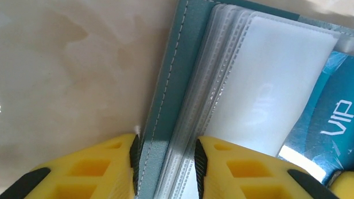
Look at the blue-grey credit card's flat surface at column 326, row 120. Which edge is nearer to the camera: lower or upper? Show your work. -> Normal (right, down, forward): x=0.20, y=0.45, z=-0.87
Result: Upper
